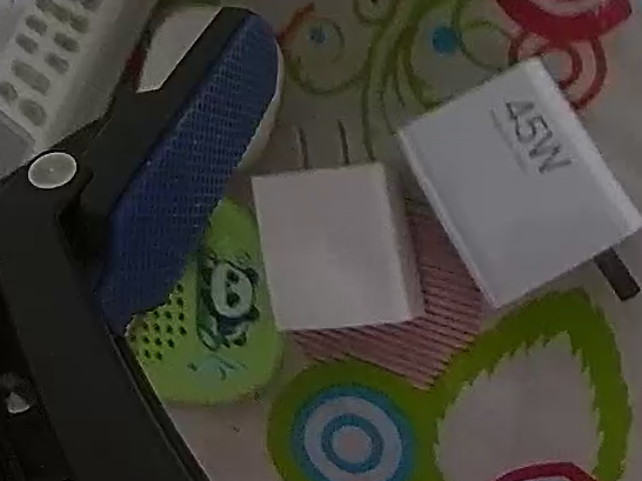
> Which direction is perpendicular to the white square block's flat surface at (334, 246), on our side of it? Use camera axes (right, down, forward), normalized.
[-0.33, 0.00, -0.94]
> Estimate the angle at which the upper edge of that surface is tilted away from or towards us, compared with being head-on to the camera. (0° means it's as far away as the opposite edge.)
0°
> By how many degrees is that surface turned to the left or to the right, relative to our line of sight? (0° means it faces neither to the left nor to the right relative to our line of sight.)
Left by 18°
